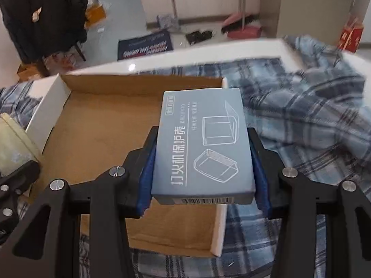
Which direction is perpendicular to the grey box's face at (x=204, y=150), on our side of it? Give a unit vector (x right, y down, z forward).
[-0.15, -0.47, -0.87]

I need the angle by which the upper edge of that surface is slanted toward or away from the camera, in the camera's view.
away by 25°

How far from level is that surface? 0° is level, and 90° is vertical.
2°

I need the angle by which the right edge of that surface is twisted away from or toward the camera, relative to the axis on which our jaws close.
toward by 5°

